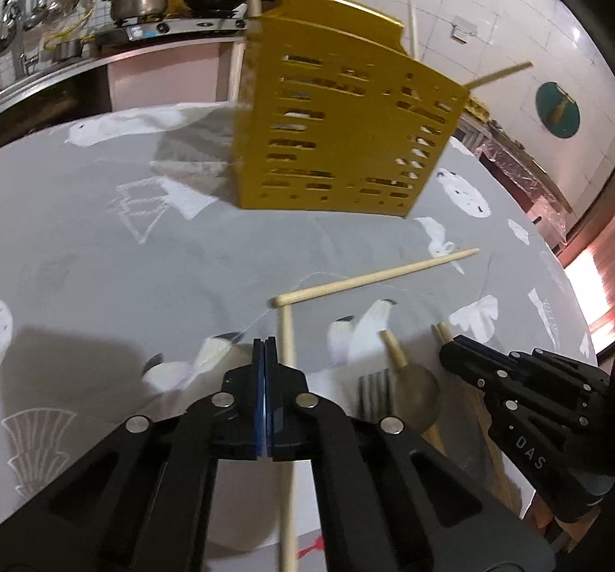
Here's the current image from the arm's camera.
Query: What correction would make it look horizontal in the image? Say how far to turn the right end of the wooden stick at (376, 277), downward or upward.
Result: turn it 14° downward
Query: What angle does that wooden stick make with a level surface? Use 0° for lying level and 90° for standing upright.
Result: 0°
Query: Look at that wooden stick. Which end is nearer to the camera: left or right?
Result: the left end
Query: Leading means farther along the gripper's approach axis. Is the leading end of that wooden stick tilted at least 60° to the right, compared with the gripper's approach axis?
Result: yes
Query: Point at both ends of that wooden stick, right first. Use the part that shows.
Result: (479, 250) and (270, 302)
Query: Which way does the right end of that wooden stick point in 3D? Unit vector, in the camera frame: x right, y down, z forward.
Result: x=0.88, y=-0.19, z=0.43
